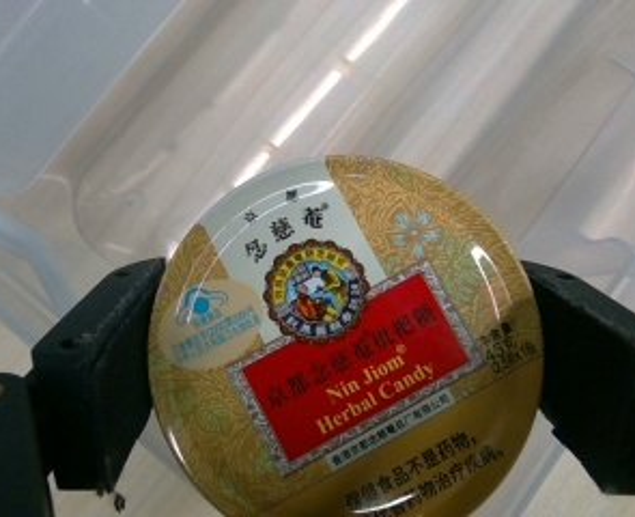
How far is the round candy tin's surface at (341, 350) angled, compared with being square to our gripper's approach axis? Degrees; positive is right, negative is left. 0
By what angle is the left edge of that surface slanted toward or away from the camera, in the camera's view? 6 degrees toward
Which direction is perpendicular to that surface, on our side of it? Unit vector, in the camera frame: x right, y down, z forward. [0.05, -0.09, -0.99]
